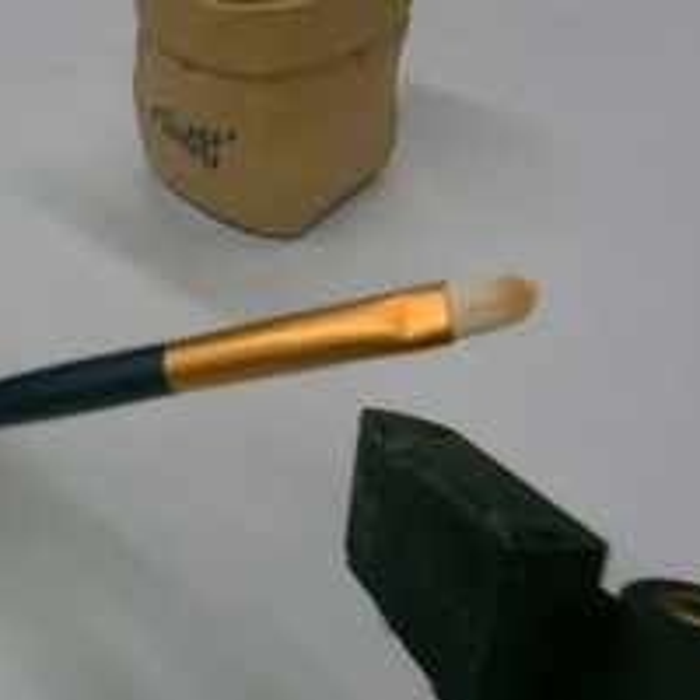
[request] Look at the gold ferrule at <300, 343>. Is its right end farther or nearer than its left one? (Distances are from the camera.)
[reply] Nearer
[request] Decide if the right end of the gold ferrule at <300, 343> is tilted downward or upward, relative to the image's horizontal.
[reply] Up
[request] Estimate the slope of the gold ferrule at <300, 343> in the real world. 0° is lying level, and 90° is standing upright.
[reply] 16°
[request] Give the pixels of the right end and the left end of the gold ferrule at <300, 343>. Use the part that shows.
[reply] <448, 313> and <166, 369>
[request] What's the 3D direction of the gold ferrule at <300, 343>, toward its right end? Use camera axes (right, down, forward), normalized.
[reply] [0.97, -0.18, -0.15]
